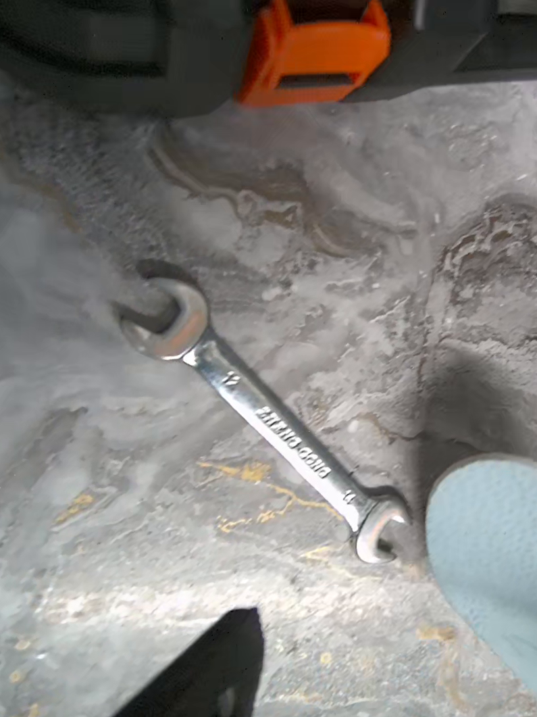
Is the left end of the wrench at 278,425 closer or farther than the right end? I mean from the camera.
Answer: Closer
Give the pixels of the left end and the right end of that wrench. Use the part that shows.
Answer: 133,282 and 402,547
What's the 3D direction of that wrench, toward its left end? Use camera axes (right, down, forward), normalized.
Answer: [-0.66, -0.72, -0.23]
